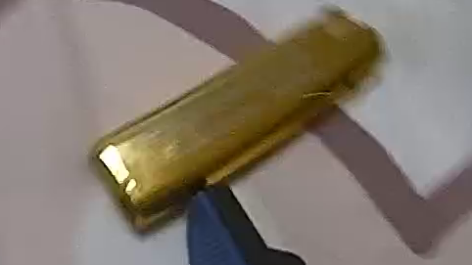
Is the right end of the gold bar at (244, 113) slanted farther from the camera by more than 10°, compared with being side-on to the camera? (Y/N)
Y
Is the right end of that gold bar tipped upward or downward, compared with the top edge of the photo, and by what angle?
32° upward
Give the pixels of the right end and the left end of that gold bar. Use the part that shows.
(375, 26) and (109, 193)
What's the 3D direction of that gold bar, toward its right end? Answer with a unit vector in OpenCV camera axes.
[0.75, -0.46, 0.47]
